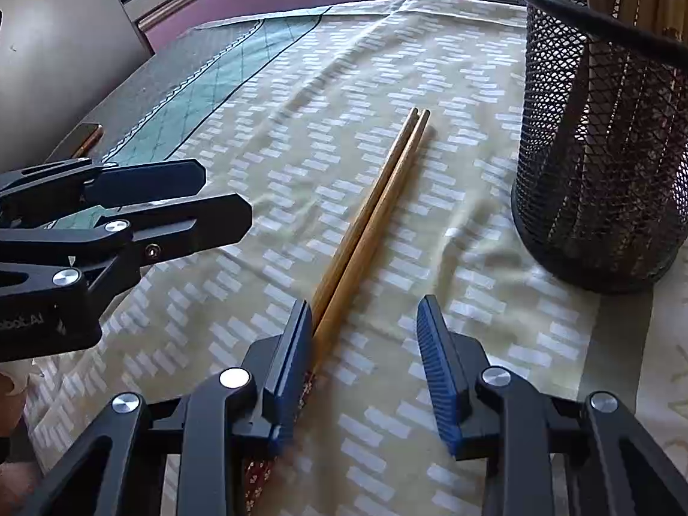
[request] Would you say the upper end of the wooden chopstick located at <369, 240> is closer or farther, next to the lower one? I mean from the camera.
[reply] farther
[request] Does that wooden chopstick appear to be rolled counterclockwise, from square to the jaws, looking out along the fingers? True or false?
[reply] false
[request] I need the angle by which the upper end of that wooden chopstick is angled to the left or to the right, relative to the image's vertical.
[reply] right by 25 degrees
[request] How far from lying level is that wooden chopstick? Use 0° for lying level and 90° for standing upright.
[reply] 0 degrees
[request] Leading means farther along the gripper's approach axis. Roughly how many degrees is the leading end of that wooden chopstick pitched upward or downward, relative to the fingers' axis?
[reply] up by 42 degrees
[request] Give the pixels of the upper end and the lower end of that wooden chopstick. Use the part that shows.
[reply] <428, 110> and <309, 369>
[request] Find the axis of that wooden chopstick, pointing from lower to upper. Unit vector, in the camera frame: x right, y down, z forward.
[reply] (0.40, -0.82, 0.41)
